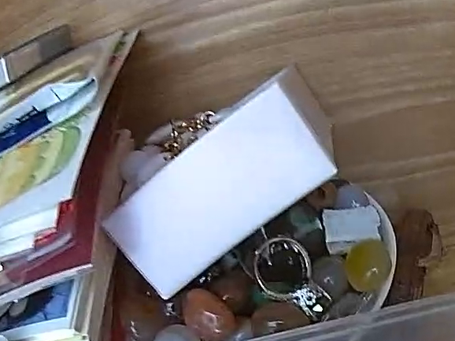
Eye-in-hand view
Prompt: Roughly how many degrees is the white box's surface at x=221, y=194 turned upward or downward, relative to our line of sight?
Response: 22° downward

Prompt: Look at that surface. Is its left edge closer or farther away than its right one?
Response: farther away

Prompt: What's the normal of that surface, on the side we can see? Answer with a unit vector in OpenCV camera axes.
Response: [-0.13, 0.33, -0.94]

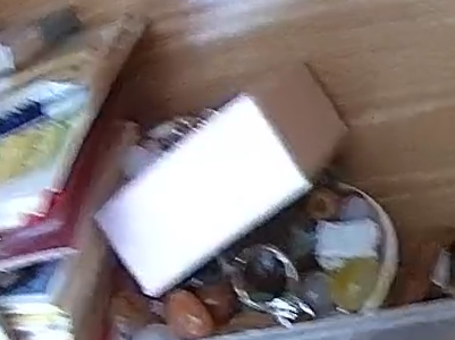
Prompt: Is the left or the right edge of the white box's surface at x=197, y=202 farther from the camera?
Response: the left edge

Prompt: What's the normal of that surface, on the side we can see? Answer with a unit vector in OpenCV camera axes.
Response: [-0.29, 0.32, -0.90]

